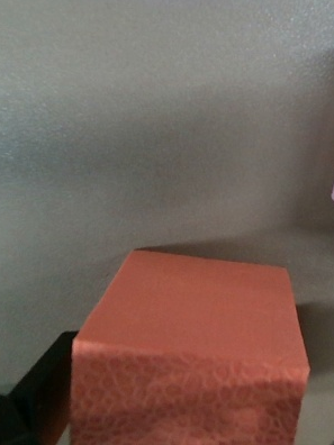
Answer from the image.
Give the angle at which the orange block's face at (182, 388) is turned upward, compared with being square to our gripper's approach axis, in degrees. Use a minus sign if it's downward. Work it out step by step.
Normal (right, down, forward): (-0.16, 0.31, -0.94)
Fingers: (0.16, -0.22, 0.96)
Result: -5

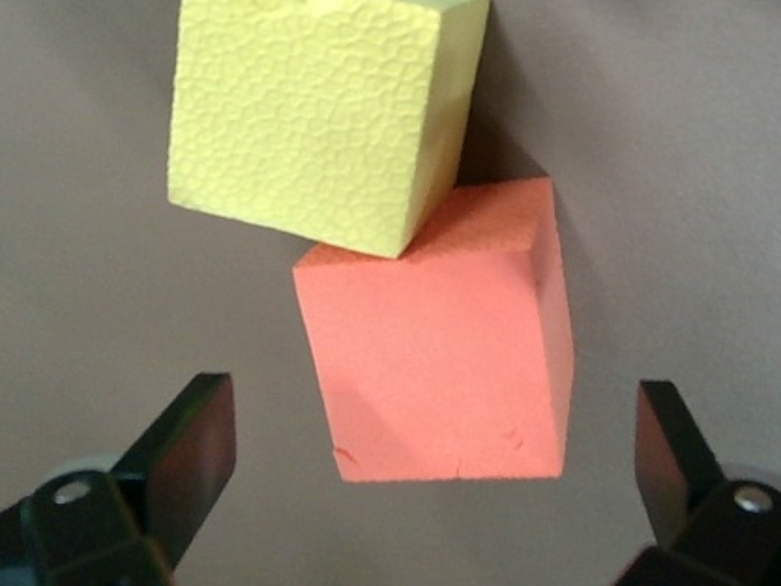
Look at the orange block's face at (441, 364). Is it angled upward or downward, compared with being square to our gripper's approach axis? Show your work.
Normal (right, down, forward): (-0.28, 0.42, -0.86)
Fingers: (0.12, -0.28, 0.95)
Result: Down.

